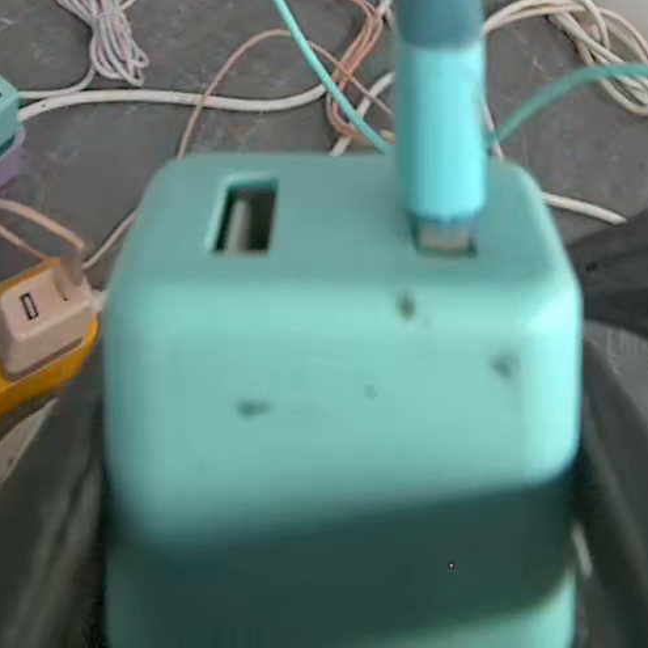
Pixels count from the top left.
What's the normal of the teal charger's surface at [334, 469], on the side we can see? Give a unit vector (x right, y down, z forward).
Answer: (-0.01, 0.53, -0.85)
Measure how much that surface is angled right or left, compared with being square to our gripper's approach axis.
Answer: 0 degrees
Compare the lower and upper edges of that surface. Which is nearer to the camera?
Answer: upper
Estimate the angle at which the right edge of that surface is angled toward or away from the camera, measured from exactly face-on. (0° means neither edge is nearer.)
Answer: 0 degrees
